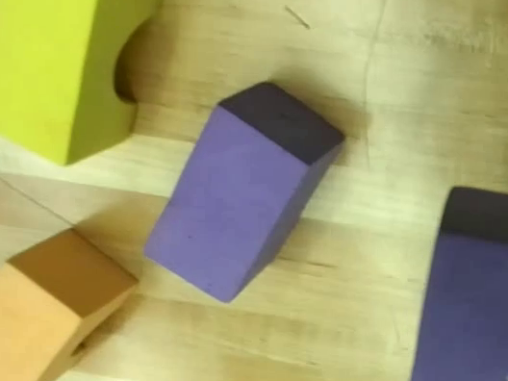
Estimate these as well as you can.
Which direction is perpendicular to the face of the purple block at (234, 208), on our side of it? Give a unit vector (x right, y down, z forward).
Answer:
(-0.43, 0.37, -0.82)
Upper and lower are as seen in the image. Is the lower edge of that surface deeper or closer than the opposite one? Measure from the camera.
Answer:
Deeper
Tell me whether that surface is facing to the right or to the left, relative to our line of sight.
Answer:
Left
